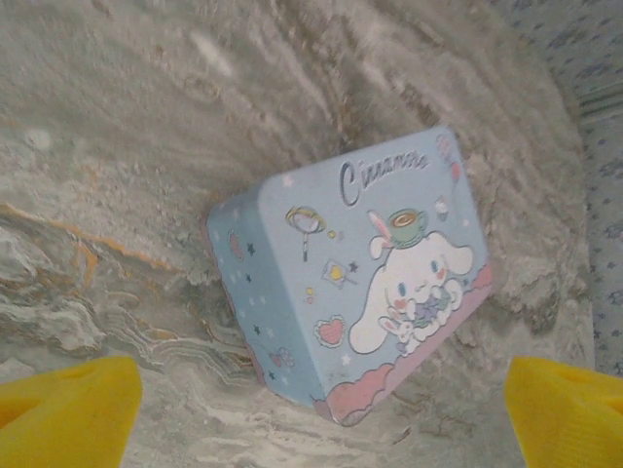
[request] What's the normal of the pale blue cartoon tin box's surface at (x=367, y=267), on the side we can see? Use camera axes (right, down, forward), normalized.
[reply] x=0.63, y=-0.09, z=-0.77
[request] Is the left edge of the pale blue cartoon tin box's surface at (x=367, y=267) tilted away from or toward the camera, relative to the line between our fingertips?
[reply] toward
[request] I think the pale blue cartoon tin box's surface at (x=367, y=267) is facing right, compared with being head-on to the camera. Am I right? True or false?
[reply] true
